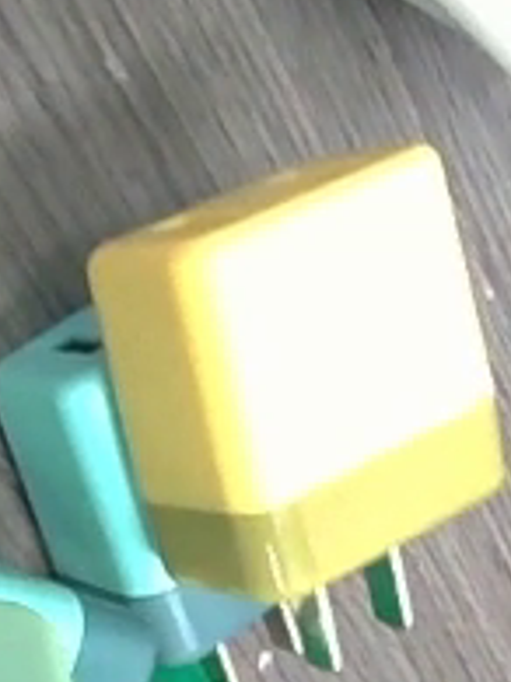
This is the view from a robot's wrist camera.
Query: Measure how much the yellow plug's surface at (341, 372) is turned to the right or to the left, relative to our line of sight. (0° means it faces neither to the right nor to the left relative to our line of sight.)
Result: 40 degrees right
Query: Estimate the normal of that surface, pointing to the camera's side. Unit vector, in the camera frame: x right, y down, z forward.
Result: x=0.60, y=0.00, z=-0.80
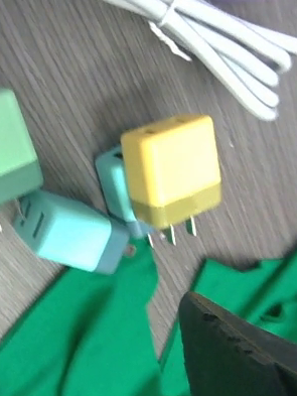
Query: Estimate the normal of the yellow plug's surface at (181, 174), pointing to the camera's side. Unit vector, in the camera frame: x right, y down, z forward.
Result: x=0.53, y=0.20, z=-0.82
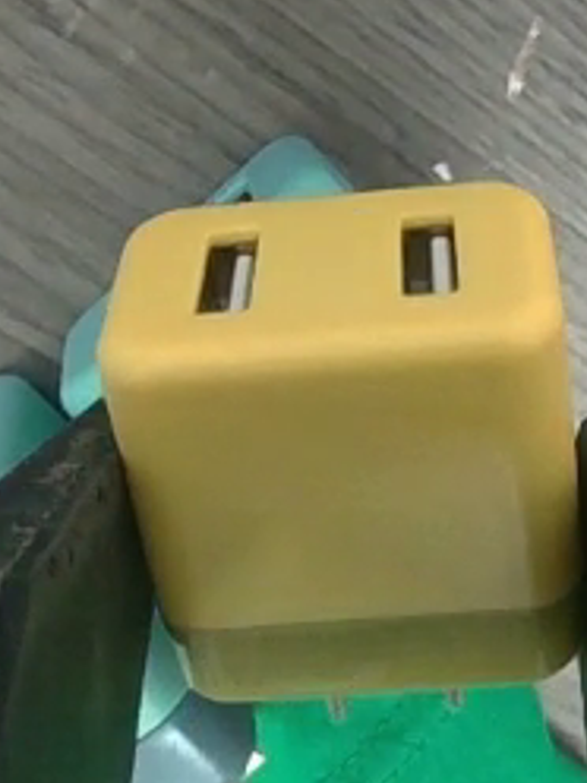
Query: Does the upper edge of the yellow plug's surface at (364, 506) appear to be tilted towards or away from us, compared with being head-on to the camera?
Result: towards
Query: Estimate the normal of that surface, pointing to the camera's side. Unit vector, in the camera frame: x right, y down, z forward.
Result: x=-0.09, y=0.60, z=-0.80
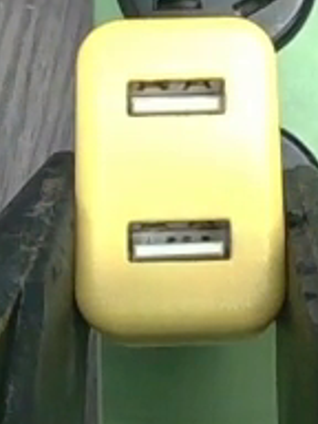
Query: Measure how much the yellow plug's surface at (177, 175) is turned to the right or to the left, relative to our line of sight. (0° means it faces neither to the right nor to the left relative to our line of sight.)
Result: 1 degree left
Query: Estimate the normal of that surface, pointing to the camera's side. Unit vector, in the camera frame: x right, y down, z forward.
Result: x=-0.04, y=-0.04, z=-1.00
